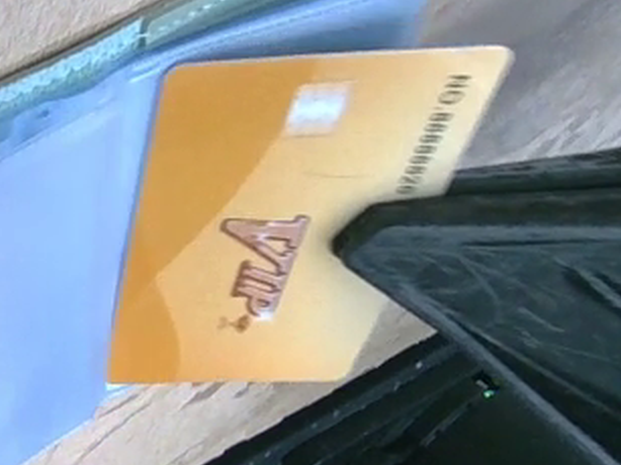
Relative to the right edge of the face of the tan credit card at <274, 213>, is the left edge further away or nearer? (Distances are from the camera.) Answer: nearer
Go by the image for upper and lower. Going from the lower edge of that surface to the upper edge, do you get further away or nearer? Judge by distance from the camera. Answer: nearer
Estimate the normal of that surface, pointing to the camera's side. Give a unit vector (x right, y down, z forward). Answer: [0.29, 0.67, -0.68]
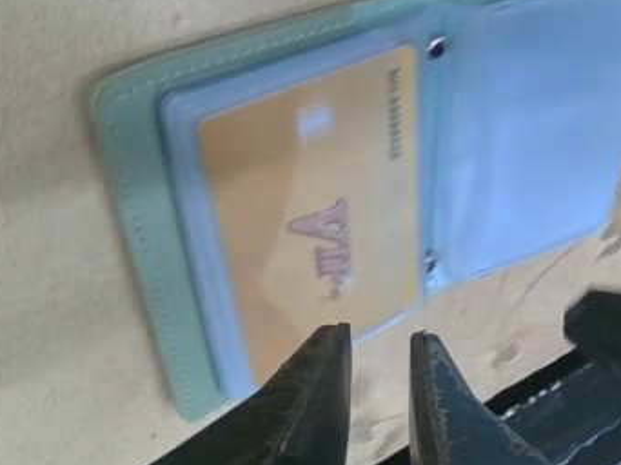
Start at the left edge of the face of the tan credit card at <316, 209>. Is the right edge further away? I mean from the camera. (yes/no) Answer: yes
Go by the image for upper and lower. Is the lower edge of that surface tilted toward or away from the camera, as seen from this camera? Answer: away
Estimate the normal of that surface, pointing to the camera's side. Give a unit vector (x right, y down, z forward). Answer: [0.49, 0.54, -0.68]
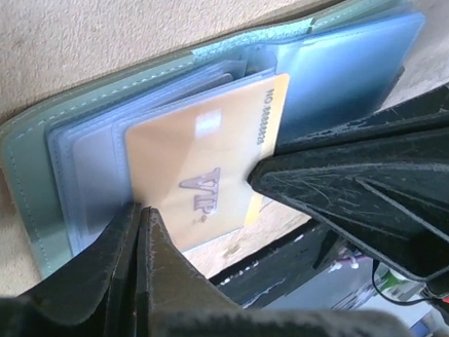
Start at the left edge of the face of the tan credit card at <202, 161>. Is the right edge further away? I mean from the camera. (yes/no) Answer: yes
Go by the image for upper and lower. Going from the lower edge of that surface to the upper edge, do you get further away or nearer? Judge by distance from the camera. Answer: nearer
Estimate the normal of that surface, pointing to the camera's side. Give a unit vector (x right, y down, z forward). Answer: [0.51, 0.67, -0.53]
